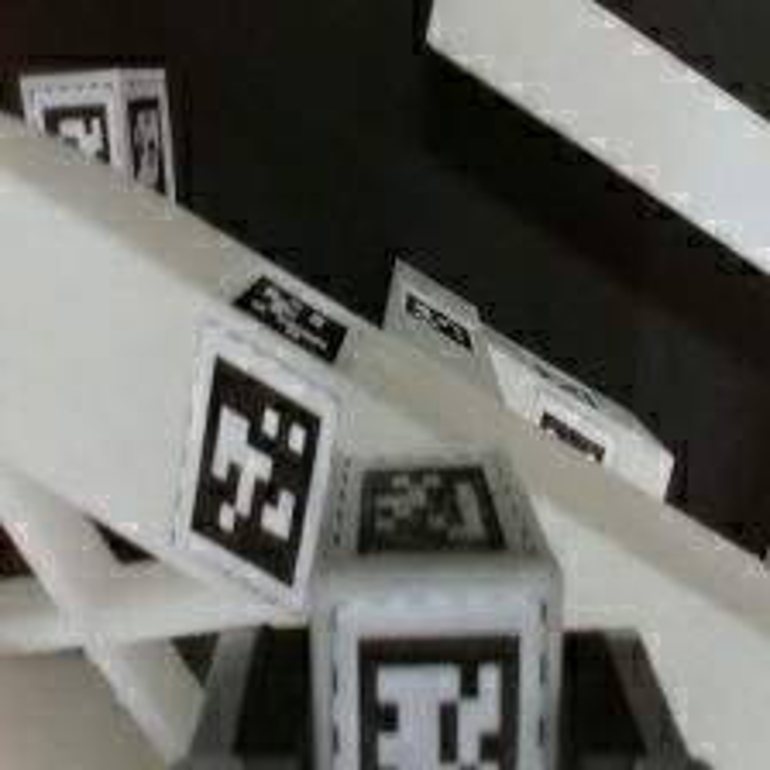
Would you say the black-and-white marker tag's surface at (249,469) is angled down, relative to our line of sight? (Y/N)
Y
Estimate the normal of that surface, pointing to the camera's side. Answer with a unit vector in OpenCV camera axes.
x=-0.05, y=0.26, z=-0.97
